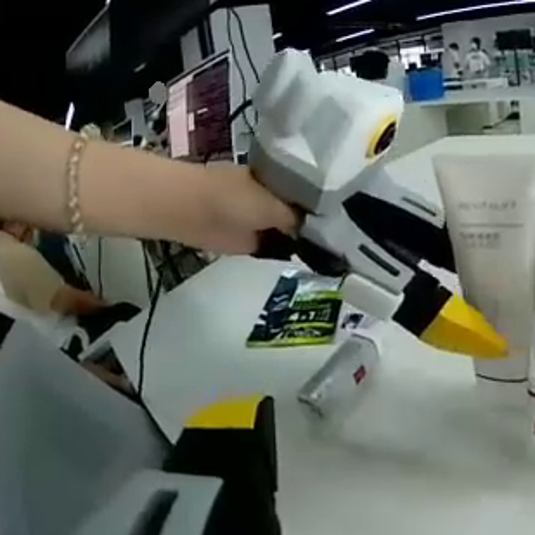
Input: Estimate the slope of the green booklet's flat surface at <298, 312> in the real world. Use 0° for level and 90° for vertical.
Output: 1°
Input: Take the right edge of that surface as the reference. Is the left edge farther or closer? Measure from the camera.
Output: Farther
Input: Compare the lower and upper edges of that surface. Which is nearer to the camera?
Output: Lower
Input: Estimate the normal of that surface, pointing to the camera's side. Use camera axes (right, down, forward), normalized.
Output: [-0.35, -0.84, -0.40]
